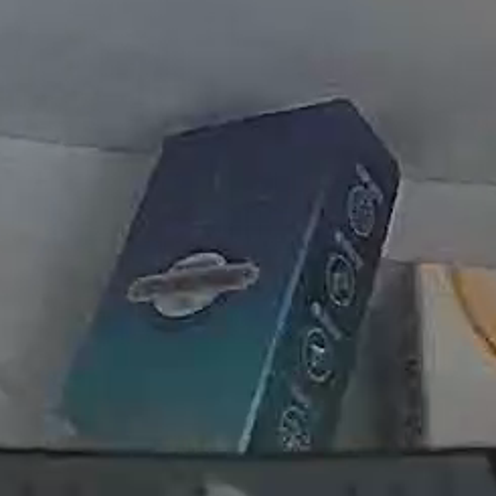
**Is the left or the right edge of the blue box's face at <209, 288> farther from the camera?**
left

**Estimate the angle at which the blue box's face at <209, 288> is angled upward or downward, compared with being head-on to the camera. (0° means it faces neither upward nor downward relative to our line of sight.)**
37° up

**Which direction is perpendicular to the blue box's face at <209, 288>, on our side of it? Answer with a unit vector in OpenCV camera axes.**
[-0.32, -0.58, -0.75]

